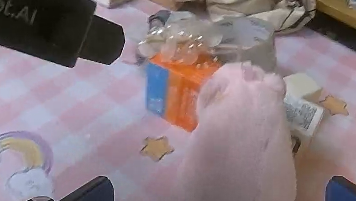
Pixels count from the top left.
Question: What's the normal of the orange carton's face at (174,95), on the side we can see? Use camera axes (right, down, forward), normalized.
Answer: [-0.50, 0.47, -0.73]

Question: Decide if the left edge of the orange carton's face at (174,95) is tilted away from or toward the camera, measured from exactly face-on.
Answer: Away.

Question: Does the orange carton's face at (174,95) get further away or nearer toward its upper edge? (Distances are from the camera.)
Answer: Nearer.

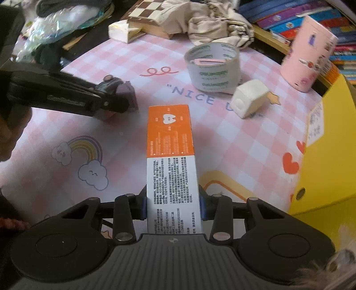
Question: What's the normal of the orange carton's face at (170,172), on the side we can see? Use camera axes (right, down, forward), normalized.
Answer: [0.01, -0.49, -0.87]

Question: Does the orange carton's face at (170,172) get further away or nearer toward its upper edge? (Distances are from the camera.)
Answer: Further away.

